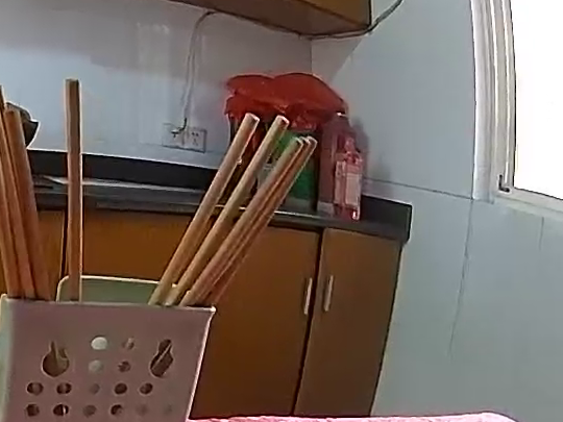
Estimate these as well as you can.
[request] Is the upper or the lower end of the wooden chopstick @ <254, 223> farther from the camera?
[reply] lower
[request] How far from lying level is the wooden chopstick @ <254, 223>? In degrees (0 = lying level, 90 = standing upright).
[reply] 61°
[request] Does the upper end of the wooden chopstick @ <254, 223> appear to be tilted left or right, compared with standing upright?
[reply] right
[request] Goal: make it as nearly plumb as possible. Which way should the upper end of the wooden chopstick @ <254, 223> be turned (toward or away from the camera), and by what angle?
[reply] turn it 15° away from the camera
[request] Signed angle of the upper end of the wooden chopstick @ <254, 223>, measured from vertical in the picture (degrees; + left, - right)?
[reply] -32
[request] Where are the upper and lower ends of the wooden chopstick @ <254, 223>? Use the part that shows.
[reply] <308, 134> and <196, 311>
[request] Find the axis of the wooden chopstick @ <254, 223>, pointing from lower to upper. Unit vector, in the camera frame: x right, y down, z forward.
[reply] x=0.55, y=-0.80, z=-0.24
